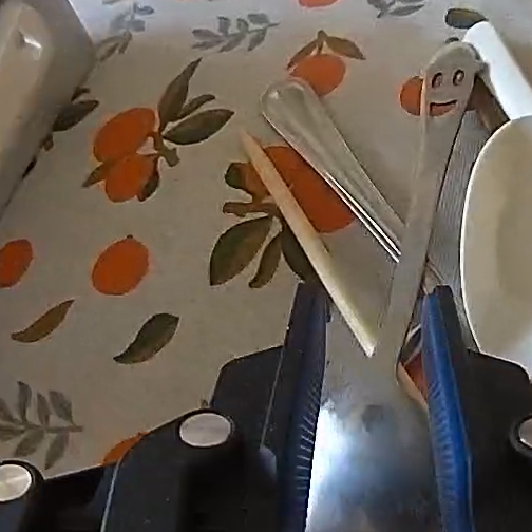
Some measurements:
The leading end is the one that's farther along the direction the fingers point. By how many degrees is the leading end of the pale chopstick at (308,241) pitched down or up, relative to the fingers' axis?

up by 29 degrees

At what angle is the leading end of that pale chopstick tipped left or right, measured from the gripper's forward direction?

left by 32 degrees

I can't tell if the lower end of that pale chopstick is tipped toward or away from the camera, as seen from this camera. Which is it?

toward

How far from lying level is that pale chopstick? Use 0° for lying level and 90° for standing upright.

1 degree

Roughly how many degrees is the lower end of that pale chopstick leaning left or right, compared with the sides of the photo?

right by 31 degrees

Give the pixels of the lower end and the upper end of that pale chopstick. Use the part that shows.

(376,350) and (243,130)

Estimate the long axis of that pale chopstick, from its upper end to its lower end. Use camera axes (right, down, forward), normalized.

x=0.38, y=0.72, z=-0.58

